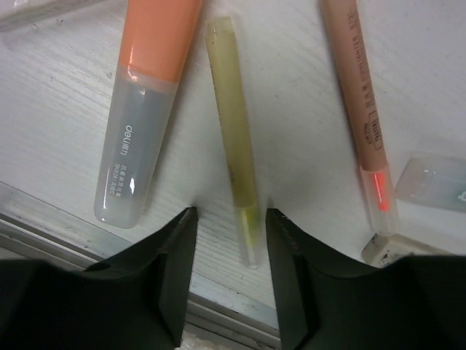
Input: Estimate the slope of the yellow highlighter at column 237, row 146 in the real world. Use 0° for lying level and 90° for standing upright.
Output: 0 degrees.
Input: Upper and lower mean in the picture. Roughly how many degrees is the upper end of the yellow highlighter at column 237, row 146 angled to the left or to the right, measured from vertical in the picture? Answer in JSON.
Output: {"direction": "left", "degrees": 9}
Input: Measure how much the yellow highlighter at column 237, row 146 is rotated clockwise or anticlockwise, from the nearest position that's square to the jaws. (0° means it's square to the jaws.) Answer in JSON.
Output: {"direction": "anticlockwise", "degrees": 9}
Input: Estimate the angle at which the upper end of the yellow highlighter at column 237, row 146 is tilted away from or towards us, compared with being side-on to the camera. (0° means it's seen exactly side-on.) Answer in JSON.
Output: {"direction": "towards", "degrees": 25}
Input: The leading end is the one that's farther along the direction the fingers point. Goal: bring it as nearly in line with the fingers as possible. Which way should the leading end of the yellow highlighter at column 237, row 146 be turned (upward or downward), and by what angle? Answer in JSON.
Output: {"turn": "down", "degrees": 67}
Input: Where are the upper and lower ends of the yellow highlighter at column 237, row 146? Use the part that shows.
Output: column 216, row 18 and column 256, row 266
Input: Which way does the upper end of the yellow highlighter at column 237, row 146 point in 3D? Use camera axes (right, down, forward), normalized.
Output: [-0.16, -0.89, -0.44]
